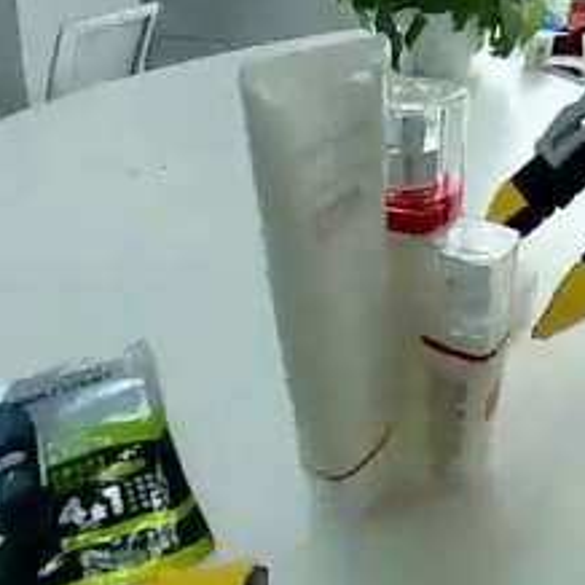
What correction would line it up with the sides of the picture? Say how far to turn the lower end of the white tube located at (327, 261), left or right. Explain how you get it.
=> Ends: lower (352, 484); upper (312, 38)
Result: turn it 5 degrees left
